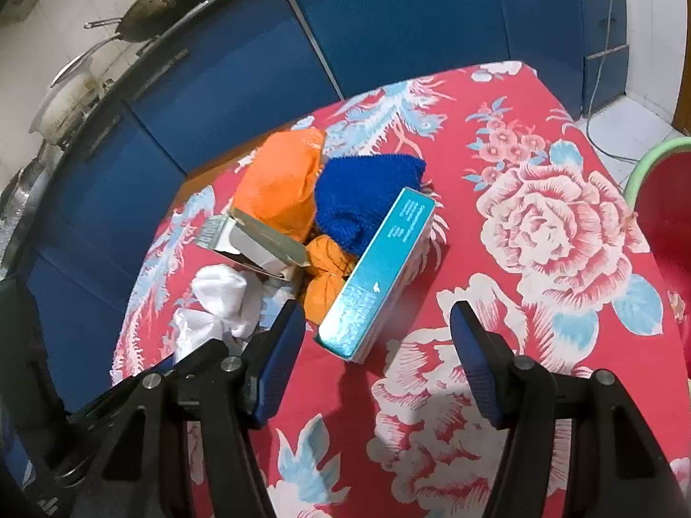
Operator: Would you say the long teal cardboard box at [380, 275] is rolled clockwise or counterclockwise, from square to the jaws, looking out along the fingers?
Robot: Clockwise.
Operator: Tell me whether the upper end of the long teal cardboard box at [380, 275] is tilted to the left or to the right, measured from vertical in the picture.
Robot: To the right.
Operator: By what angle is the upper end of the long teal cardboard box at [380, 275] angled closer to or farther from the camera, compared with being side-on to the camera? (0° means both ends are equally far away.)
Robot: Farther from the camera by 17°.
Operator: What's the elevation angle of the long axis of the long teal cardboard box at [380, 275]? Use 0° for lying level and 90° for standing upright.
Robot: 0°.
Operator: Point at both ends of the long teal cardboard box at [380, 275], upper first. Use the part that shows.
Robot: [424, 193] and [334, 355]
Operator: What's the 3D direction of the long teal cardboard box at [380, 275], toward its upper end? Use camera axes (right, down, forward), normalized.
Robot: [0.51, -0.83, 0.25]
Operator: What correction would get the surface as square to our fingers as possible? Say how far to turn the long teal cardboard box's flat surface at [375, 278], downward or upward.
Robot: Turn it downward by 42°.
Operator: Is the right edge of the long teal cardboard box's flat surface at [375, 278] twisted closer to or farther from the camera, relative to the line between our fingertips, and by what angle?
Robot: Closer to the camera by 3°.
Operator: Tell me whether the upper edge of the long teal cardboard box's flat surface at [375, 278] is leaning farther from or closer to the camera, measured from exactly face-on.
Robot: Farther from the camera.
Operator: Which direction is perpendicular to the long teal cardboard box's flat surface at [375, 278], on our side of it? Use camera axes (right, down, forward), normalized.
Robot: [-0.16, -0.37, -0.92]
